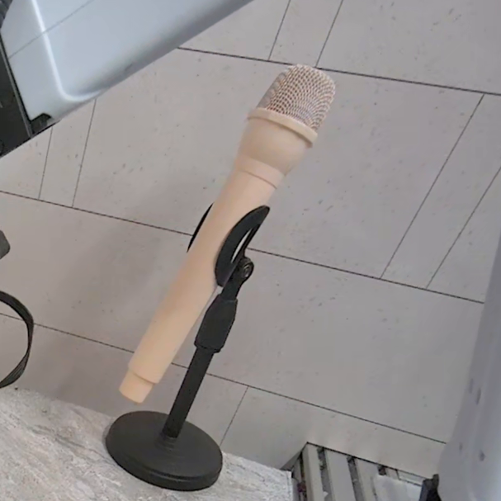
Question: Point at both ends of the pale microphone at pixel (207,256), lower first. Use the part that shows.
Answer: (130,399) and (310,66)

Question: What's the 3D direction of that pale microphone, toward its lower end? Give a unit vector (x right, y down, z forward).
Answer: [-0.47, 0.88, 0.03]

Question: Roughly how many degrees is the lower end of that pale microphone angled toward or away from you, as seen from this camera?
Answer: 4 degrees away from me

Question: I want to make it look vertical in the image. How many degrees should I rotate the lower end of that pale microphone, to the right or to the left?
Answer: turn it 28 degrees to the right

